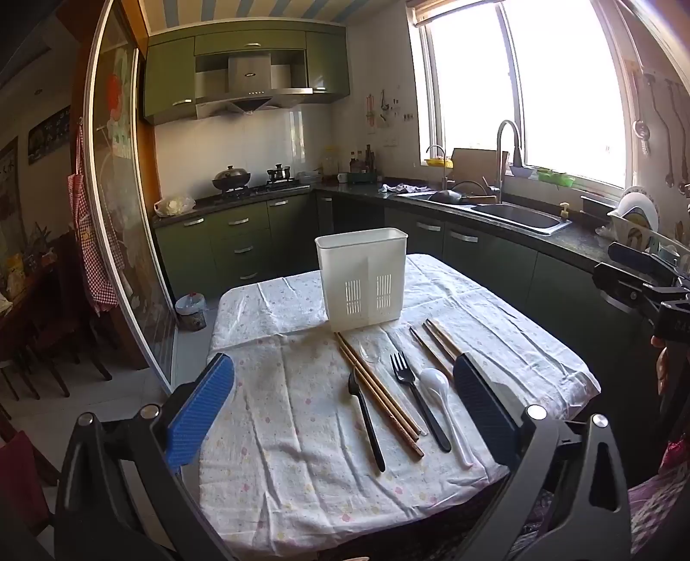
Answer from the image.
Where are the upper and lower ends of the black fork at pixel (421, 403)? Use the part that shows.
(393, 353) and (448, 452)

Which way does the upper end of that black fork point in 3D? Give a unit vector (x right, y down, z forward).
x=-0.24, y=-0.44, z=0.87

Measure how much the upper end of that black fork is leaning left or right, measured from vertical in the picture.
30 degrees left

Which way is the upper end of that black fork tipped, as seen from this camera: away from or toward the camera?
Away

